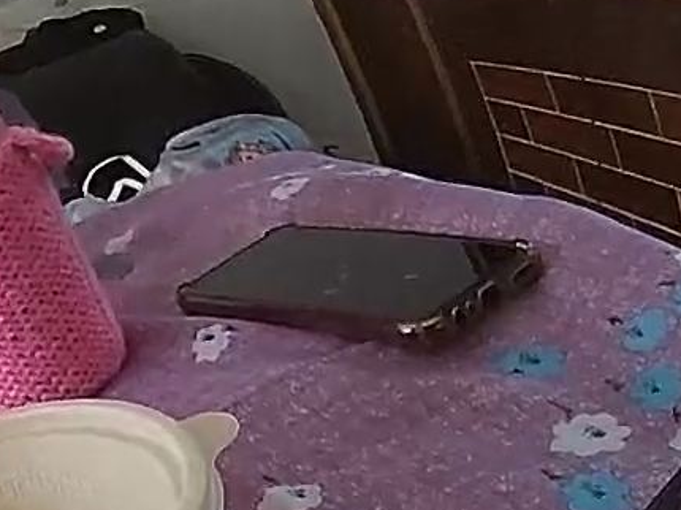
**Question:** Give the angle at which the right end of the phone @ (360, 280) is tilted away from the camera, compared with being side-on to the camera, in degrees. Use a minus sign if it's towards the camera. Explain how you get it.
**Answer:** Ends: right (544, 284); left (175, 291)
Axis, left to right (right, down, forward): x=0.83, y=-0.10, z=-0.56
Result: -34

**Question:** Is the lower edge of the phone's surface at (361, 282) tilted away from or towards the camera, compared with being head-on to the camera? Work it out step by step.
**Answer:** Normal (right, down, forward): x=-0.33, y=-0.88, z=-0.33
Result: towards the camera

